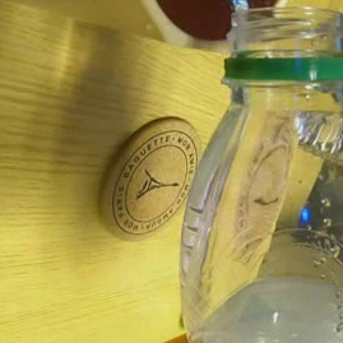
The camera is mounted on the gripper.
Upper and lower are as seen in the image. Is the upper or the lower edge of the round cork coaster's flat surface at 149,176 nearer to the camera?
upper
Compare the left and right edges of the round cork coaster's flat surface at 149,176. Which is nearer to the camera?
left
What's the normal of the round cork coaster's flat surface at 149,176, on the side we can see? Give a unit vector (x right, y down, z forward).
(0.72, 0.17, -0.67)
